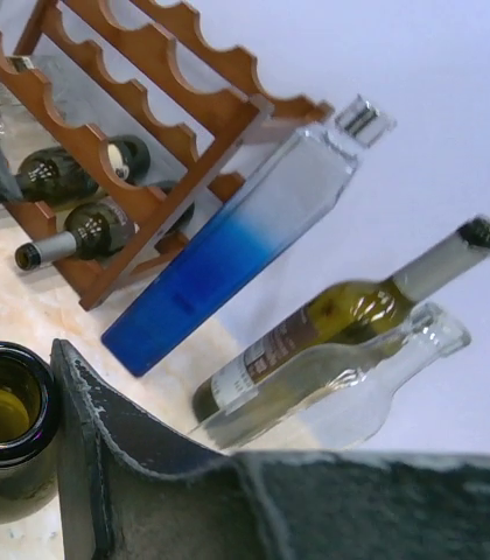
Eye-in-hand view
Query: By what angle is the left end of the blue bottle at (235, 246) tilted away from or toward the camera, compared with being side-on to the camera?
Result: 24° away.
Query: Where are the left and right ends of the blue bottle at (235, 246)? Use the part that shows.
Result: (119, 360) and (376, 107)
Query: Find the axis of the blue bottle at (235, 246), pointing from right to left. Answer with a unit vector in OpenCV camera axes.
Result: x=-0.65, y=0.64, z=0.41
